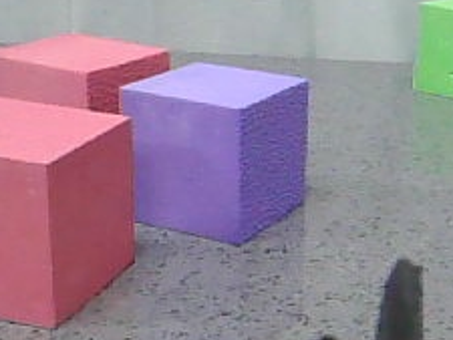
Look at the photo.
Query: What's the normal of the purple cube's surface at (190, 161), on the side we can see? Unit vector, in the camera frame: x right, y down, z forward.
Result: x=-0.52, y=0.28, z=-0.81
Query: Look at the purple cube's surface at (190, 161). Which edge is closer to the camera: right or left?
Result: right
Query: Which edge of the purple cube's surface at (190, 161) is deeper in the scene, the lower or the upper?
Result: lower
